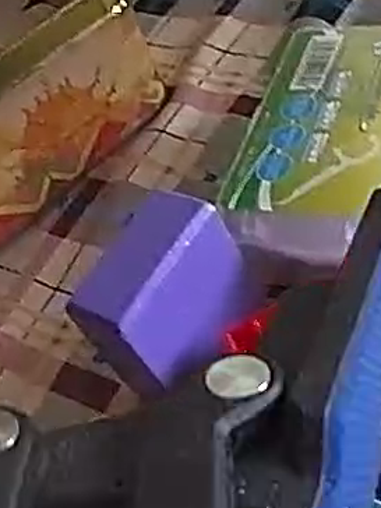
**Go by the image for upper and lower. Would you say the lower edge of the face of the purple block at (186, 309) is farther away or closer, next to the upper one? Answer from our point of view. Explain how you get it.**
Normal (right, down, forward): [0.68, 0.15, -0.72]
Result: Farther away

